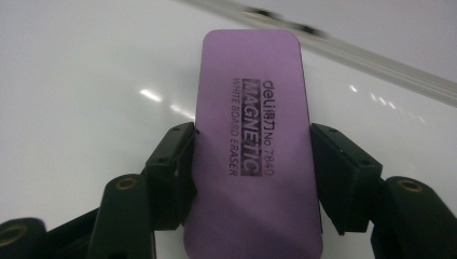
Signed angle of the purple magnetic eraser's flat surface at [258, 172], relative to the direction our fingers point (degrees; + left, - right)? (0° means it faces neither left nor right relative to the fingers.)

4

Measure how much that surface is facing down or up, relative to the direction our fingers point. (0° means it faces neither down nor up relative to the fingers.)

36° up

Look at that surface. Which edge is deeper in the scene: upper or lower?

Upper

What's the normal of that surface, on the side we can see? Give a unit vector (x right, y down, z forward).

x=-0.05, y=-0.33, z=-0.94

